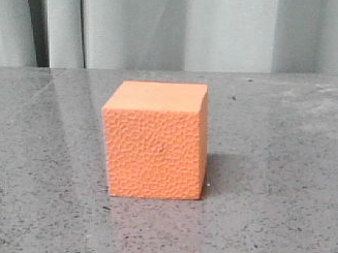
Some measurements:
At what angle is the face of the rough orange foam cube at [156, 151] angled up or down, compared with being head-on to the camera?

22° down

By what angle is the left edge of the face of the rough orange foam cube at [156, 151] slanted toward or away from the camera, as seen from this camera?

10° away

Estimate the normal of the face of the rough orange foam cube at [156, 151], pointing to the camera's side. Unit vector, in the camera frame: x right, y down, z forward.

(-0.14, 0.32, -0.94)

